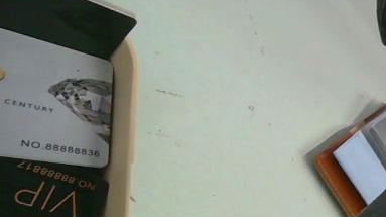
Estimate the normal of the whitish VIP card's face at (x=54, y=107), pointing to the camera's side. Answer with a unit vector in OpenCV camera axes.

x=0.52, y=-0.46, z=-0.72

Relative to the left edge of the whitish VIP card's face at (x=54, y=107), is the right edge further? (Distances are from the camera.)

Yes.

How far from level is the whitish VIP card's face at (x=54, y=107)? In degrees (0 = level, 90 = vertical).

1 degree.

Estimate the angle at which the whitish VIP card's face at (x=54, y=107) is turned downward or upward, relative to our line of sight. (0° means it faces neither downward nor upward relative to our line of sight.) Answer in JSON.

{"direction": "up", "degrees": 29}

